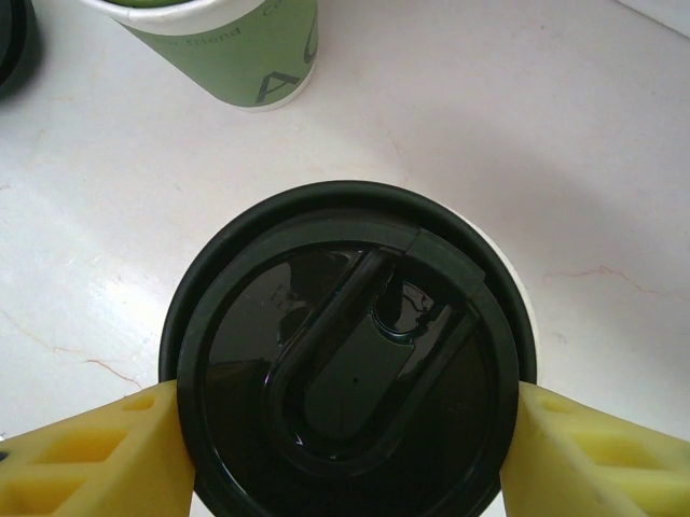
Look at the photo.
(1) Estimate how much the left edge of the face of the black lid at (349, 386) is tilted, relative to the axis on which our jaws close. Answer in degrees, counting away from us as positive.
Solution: 0
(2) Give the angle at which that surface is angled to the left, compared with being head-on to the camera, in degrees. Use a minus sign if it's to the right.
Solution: 0
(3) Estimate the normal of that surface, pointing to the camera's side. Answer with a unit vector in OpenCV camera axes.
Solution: [-0.01, 0.00, -1.00]
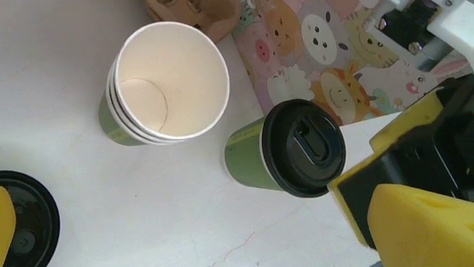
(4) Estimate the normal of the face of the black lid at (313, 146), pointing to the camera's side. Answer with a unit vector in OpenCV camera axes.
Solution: [0.53, -0.17, -0.83]
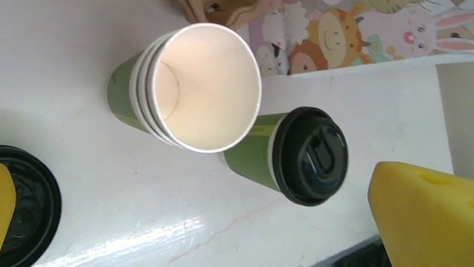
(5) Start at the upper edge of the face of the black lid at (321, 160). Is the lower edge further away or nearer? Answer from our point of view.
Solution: Further away
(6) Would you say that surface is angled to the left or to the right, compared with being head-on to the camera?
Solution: Right
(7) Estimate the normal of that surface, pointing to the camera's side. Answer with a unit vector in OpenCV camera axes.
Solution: [0.61, 0.08, -0.79]
